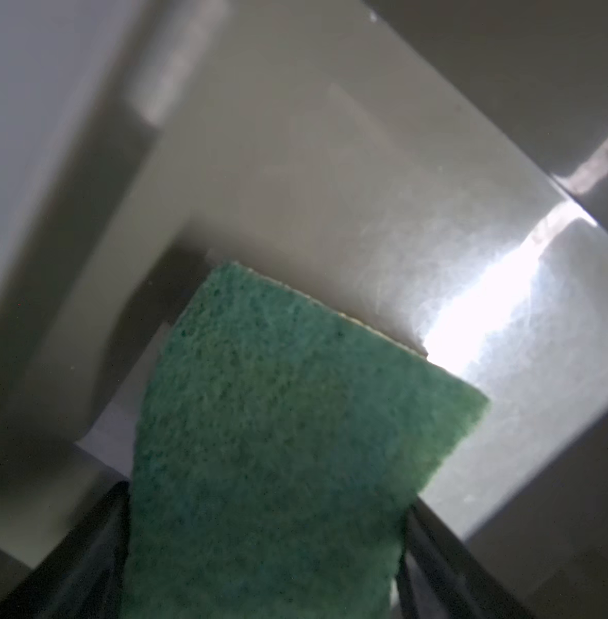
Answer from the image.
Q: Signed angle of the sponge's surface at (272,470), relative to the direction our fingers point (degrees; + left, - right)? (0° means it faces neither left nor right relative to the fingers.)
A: 1
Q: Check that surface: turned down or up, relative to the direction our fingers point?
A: up
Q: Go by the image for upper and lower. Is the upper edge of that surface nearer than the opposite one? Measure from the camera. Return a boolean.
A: true
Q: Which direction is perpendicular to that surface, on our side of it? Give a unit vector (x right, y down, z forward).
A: x=0.10, y=0.07, z=-0.99
